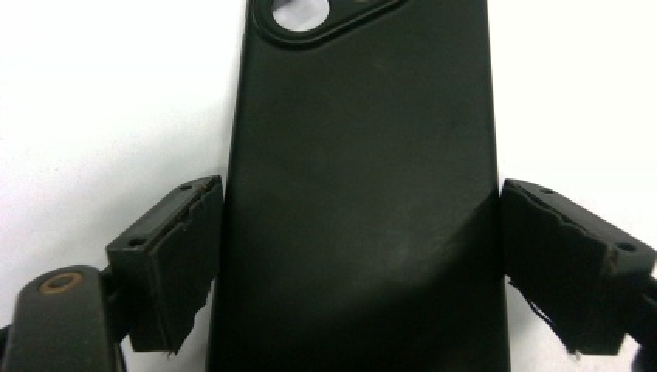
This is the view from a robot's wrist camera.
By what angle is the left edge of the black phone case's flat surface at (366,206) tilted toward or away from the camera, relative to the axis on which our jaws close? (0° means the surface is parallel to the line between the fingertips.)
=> 0°.
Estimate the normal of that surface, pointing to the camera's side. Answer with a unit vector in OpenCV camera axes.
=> x=0.00, y=-0.14, z=-0.99
